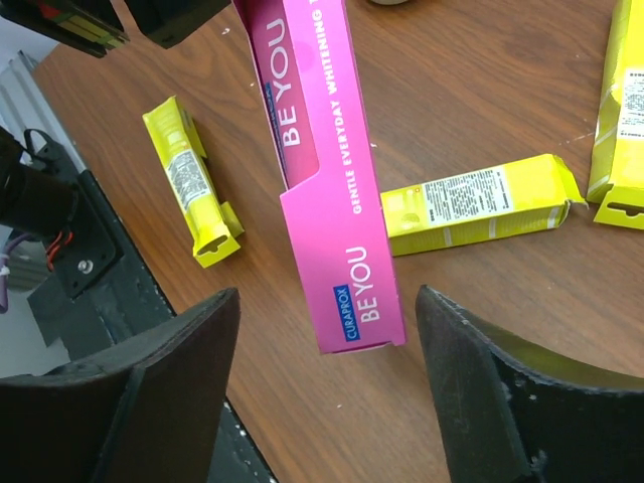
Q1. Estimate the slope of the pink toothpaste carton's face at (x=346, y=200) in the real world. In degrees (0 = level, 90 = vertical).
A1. 37°

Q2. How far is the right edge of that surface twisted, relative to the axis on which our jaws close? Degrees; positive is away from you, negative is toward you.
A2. -1

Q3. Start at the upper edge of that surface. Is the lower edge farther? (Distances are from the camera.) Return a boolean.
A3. True

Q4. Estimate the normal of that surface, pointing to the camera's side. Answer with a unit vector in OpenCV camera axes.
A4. [-0.04, 0.28, -0.96]

